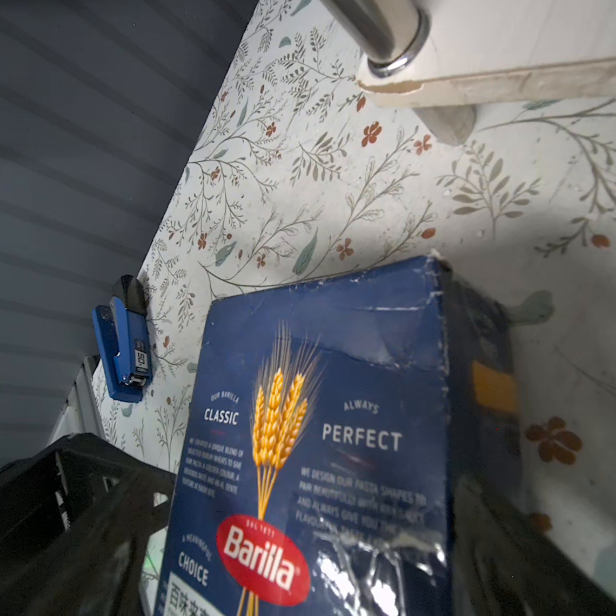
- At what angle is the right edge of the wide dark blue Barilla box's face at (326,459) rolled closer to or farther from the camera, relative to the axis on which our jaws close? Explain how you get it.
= Normal (right, down, forward): (-0.67, -0.26, -0.70)
Line between the fingertips: (1.00, 0.00, 0.02)
Result: 43 deg closer
